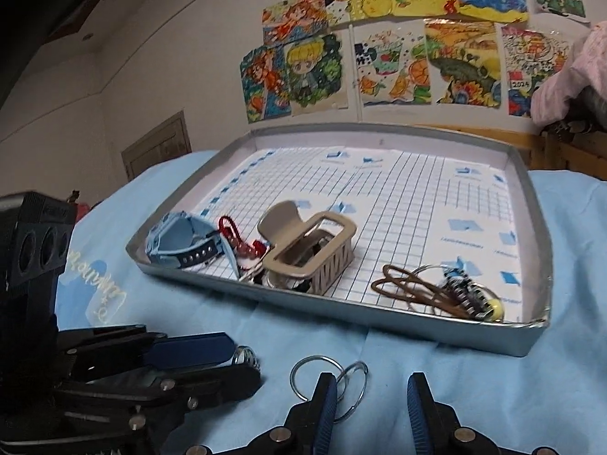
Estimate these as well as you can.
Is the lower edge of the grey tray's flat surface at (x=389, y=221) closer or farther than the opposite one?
closer
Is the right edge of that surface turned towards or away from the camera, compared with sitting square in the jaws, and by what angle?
4° towards
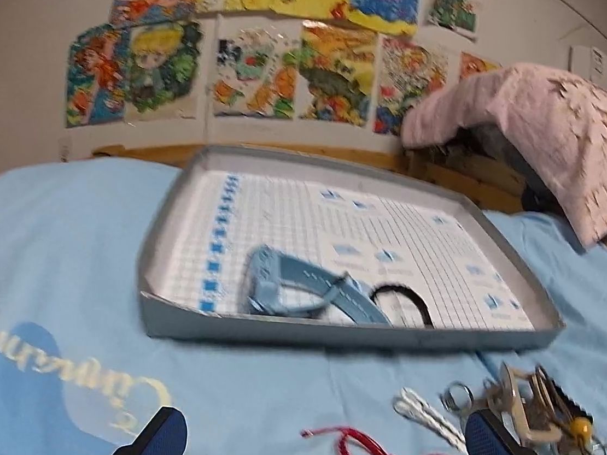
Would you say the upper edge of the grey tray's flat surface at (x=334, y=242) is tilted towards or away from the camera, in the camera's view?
away
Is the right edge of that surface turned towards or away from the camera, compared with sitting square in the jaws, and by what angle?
14° away
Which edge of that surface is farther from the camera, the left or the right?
right
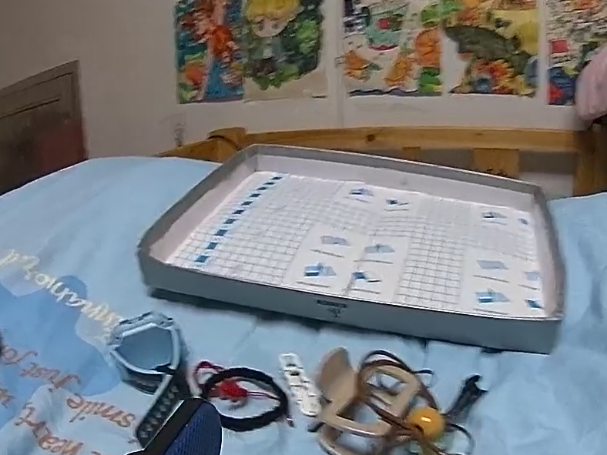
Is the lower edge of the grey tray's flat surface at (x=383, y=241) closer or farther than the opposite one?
closer
